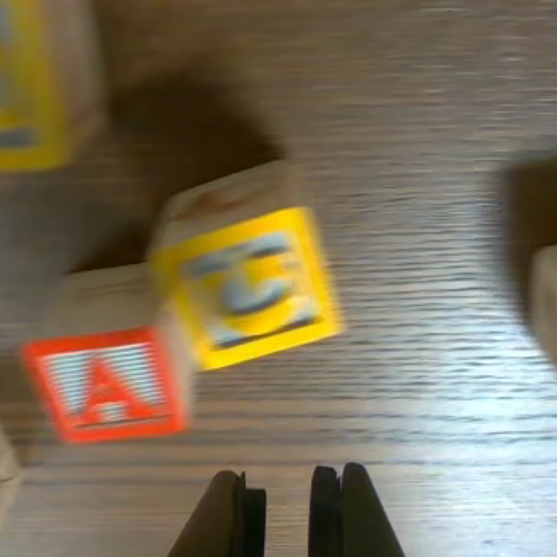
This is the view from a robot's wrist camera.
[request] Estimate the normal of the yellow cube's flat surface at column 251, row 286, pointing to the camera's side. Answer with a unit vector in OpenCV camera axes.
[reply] x=0.04, y=0.46, z=-0.89
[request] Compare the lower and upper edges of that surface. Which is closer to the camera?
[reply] Upper
